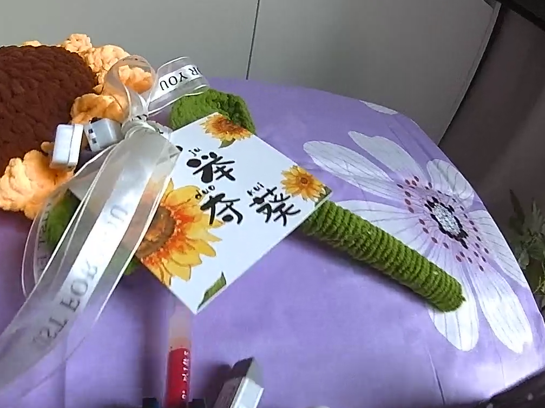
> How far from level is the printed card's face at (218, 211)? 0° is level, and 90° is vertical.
7 degrees.
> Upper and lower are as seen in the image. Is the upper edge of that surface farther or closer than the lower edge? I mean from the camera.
Farther.
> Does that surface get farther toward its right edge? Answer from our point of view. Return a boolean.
True
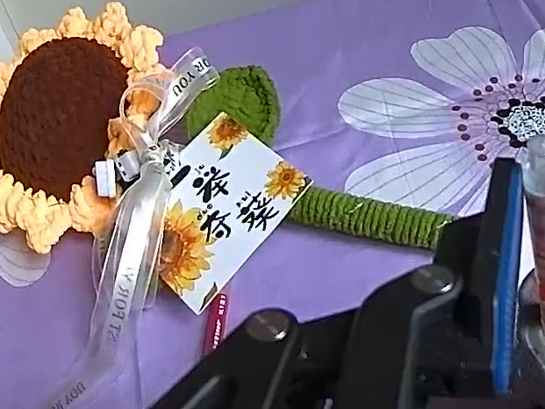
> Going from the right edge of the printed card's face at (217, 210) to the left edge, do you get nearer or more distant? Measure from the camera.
More distant.
